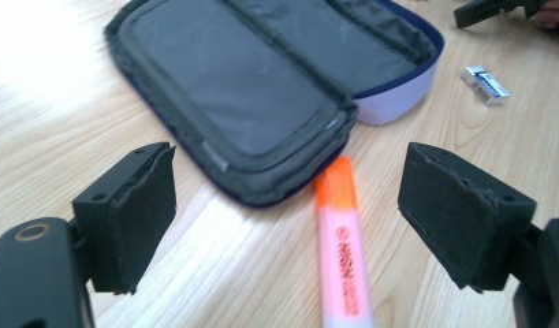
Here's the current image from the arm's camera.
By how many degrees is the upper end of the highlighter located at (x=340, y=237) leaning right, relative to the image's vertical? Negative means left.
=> -5
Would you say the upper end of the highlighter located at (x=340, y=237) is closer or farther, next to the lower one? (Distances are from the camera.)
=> farther
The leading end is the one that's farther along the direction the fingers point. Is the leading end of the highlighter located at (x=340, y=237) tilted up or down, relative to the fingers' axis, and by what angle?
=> up by 38°
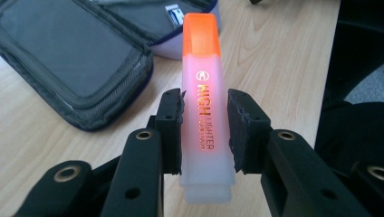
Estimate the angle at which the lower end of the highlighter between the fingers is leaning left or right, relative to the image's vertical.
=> right by 4°
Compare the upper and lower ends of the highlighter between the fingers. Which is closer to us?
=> lower
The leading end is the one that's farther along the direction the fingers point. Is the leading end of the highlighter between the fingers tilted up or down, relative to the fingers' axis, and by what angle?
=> up by 46°
